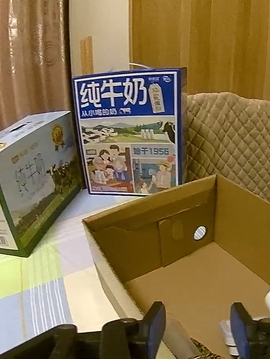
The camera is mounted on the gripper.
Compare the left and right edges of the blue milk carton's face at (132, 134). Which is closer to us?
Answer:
The right edge.
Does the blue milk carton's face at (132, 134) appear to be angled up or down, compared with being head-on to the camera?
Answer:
Down.
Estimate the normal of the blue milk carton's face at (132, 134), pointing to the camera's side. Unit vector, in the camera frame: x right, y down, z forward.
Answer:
[-0.28, 0.43, -0.86]
